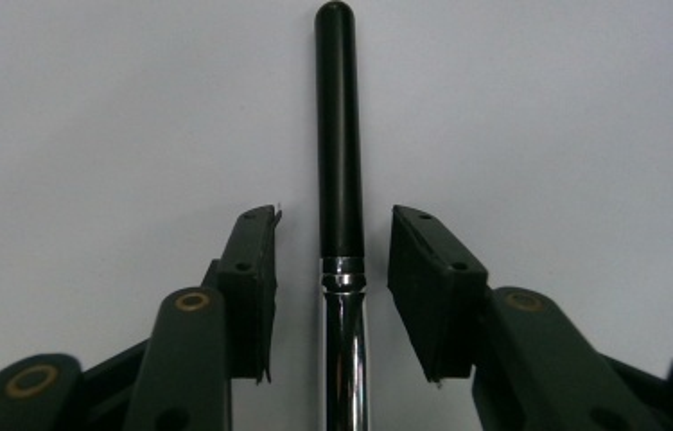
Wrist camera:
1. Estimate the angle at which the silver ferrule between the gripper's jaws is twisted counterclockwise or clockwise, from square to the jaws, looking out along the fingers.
1° clockwise
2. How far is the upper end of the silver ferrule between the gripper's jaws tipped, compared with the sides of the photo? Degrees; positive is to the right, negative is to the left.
0
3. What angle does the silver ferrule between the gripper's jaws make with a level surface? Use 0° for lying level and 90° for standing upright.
2°
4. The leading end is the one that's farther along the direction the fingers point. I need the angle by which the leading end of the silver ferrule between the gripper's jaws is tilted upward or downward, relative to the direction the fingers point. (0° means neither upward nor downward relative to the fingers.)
64° upward
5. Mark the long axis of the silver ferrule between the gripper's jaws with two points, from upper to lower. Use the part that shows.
(344, 257) and (345, 430)
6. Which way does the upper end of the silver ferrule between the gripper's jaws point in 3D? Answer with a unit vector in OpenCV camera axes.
[-0.01, -0.99, 0.15]
